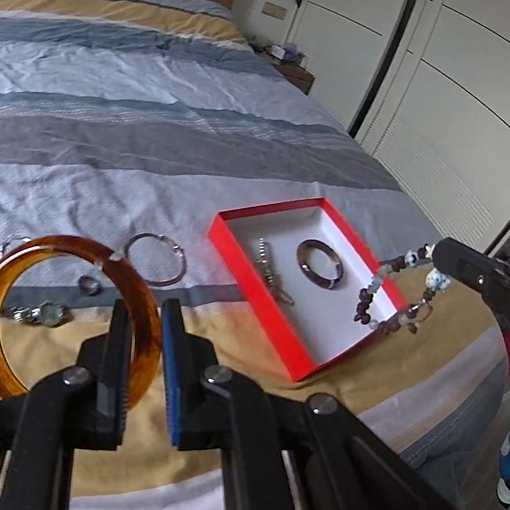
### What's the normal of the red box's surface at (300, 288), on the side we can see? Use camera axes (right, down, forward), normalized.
x=0.42, y=-0.61, z=-0.67

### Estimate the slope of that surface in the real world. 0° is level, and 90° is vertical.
2°

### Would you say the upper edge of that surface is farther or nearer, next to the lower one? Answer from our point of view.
farther

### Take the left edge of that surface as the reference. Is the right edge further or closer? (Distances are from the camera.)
further

